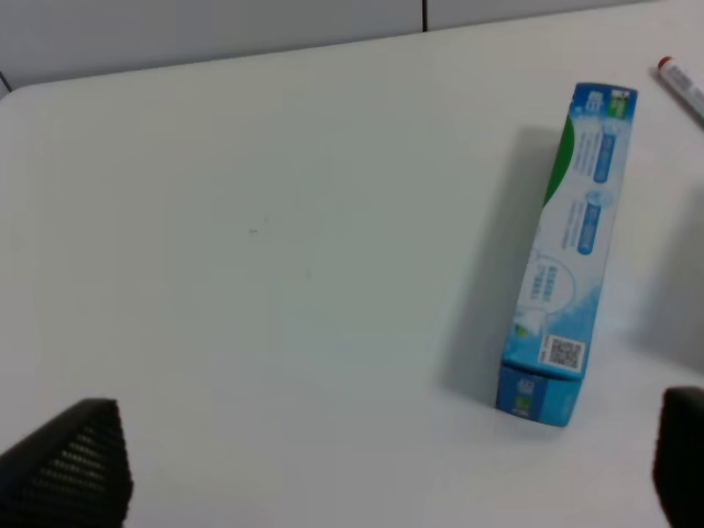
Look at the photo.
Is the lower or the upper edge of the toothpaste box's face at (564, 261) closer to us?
Lower
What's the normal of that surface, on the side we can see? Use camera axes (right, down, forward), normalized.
(-0.08, -0.63, -0.77)
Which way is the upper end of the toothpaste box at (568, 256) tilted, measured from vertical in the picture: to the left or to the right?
Right
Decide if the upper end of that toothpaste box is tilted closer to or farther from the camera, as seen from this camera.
Farther
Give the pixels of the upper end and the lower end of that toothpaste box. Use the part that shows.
(607, 84) and (532, 421)
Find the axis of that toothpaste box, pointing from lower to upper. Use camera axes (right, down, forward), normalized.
(0.35, -0.74, 0.57)
